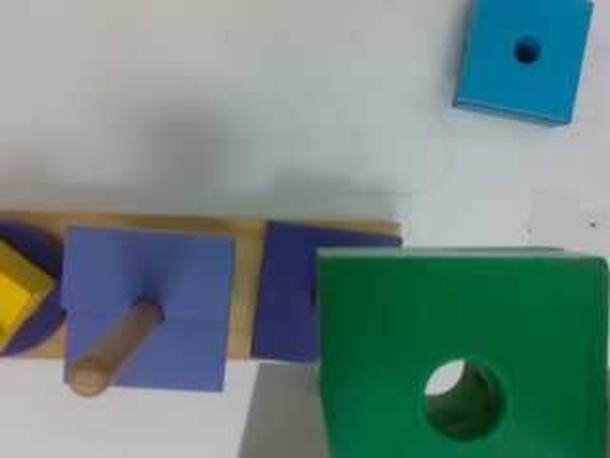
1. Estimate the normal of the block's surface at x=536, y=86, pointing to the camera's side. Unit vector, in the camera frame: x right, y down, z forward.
[0.04, 0.09, -0.99]
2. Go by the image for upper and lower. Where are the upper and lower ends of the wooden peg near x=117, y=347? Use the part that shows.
x=156, y=304 and x=76, y=392
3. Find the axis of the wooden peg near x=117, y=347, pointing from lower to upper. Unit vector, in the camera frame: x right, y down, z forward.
[-0.05, -0.09, 0.99]
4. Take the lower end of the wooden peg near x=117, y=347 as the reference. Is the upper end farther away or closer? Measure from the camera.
Farther away.
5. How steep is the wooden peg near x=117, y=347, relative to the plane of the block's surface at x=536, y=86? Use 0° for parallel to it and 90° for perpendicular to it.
89 degrees.
